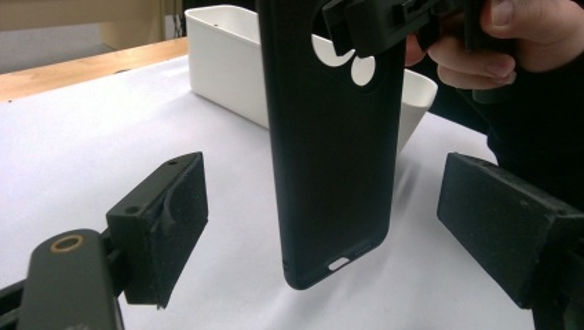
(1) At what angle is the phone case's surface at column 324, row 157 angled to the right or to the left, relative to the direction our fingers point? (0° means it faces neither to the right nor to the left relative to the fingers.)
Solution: right by 32°
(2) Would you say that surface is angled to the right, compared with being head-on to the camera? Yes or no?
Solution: yes
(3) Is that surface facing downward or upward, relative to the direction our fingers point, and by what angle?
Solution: down by 3°
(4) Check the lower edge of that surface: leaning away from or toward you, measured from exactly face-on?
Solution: away
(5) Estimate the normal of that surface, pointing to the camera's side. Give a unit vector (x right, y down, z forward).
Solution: x=0.53, y=0.32, z=-0.79
